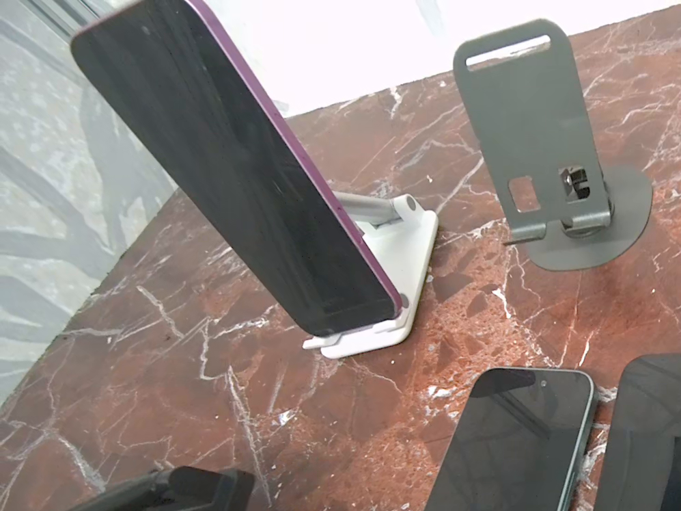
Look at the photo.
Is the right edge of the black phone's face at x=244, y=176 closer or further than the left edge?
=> Closer
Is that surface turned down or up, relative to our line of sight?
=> Down
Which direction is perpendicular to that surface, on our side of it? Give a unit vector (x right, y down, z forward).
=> [-0.49, 0.48, -0.73]
